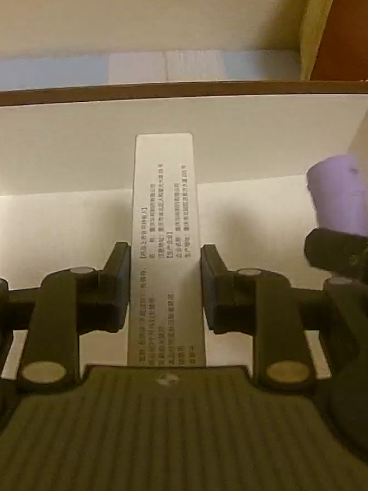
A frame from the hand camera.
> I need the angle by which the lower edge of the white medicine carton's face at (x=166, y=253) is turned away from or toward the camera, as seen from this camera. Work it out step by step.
Normal (right, down, forward): x=0.04, y=-0.50, z=-0.87
Result: 29° toward.
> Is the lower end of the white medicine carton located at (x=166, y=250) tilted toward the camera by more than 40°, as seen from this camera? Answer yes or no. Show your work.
Ends: lower (x=167, y=366); upper (x=165, y=133)
Axis, upper to lower (right, down, forward): x=0.03, y=0.87, z=-0.50
Result: No.
